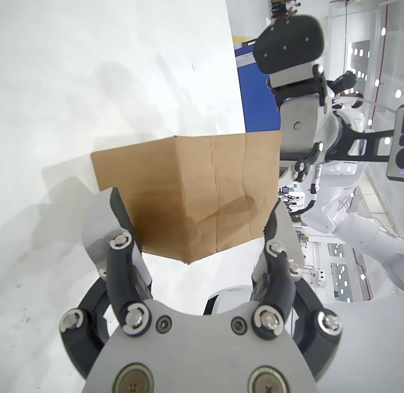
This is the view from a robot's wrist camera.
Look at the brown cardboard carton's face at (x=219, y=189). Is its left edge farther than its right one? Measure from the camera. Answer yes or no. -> No.
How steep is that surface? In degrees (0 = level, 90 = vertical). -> 31 degrees.
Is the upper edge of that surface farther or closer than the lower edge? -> Closer.
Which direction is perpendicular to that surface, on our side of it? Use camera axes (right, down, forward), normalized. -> [0.56, 0.16, -0.82]
